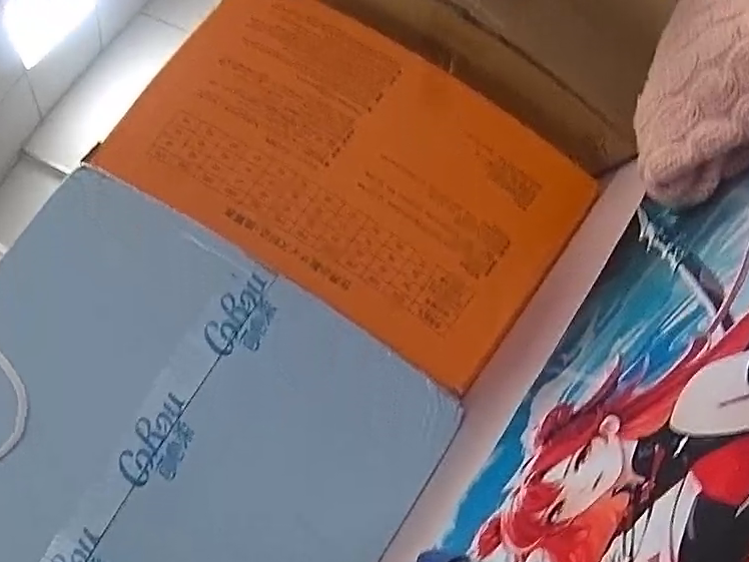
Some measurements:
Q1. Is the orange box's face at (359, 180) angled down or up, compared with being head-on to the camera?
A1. Up.

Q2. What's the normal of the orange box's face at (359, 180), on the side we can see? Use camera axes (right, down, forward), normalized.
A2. [0.17, -0.20, -0.96]

